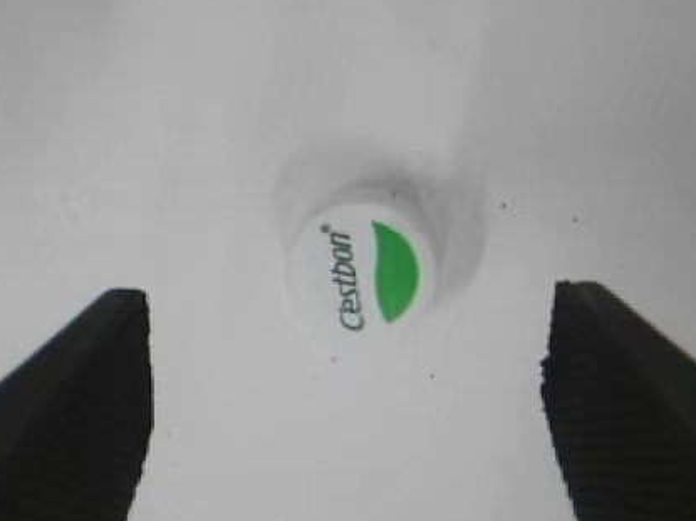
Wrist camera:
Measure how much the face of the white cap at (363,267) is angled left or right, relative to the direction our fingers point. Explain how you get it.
Normal (right, down, forward): [-0.15, 0.34, -0.93]
Fingers: [-0.02, -0.51, 0.86]
Result: Left by 10 deg.
